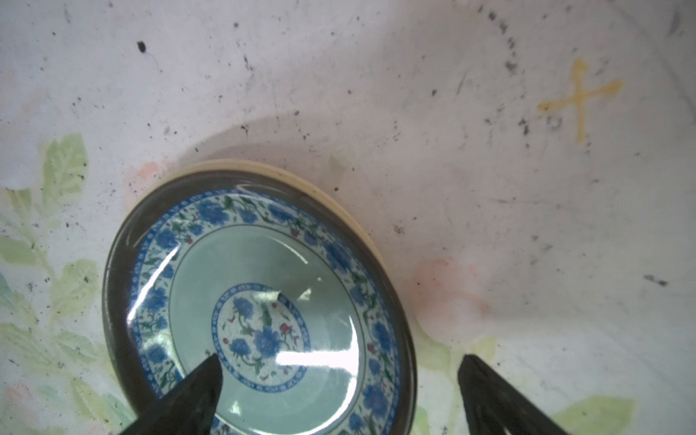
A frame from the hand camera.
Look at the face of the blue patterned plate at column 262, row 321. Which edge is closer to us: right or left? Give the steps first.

Normal (right, down, forward): [-0.21, 0.15, -0.97]
Result: the right edge

